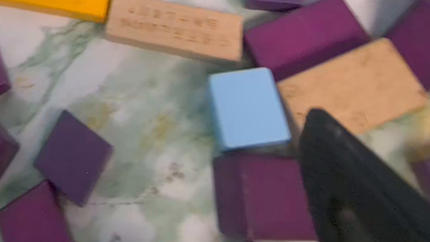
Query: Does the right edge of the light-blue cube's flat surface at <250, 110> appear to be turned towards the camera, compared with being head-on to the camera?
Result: no
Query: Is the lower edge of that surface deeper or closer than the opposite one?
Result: closer
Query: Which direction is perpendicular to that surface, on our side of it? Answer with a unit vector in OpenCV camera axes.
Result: x=0.07, y=-0.15, z=-0.99
